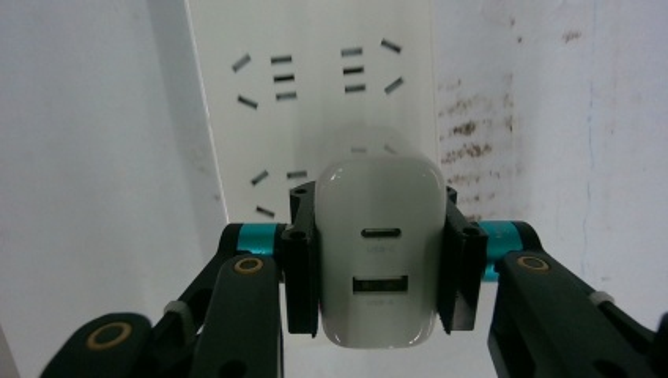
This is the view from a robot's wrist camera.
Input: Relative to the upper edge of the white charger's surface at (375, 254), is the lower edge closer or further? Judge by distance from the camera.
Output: Further.
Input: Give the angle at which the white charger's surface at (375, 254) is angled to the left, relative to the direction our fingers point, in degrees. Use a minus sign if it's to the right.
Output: 2
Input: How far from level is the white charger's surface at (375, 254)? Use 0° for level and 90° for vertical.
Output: 3°.
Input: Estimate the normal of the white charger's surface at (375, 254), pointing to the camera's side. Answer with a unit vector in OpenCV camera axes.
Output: x=-0.02, y=0.21, z=-0.98
